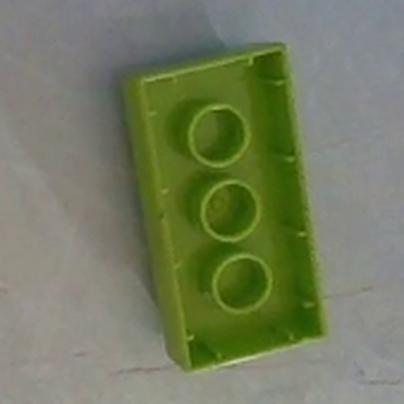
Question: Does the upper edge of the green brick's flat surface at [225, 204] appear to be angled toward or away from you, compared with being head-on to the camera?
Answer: Toward.

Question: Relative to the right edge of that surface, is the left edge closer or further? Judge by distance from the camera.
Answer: Closer.

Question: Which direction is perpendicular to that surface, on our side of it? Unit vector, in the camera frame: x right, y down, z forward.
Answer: (0.36, 0.18, -0.92)

